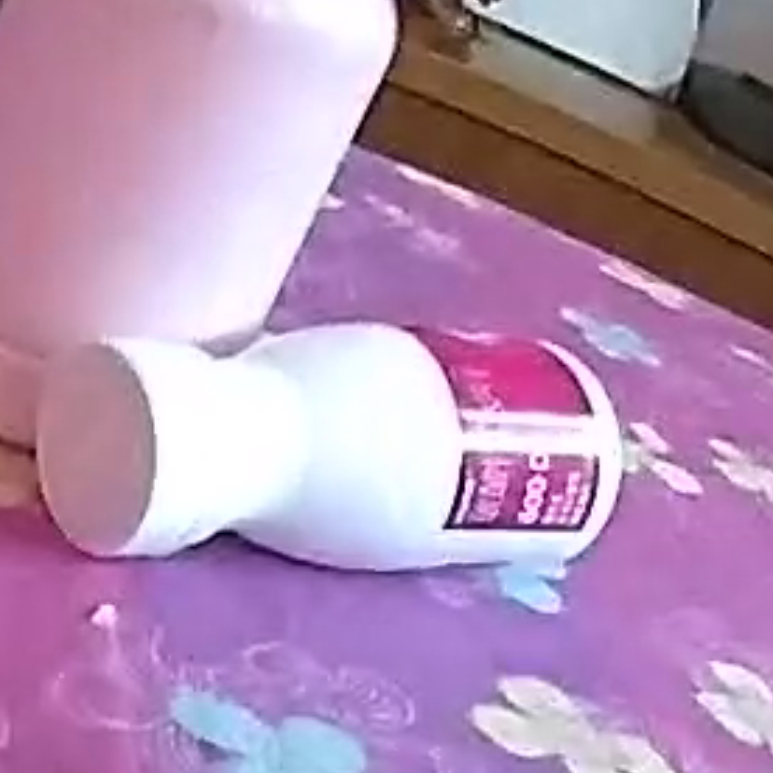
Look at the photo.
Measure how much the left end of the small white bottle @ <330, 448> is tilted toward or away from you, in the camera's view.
toward me by 33°
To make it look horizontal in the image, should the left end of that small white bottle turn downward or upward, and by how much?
0°
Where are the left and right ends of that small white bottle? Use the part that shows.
<35, 455> and <625, 459>
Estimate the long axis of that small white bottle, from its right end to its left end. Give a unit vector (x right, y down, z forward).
(-0.83, -0.01, -0.55)
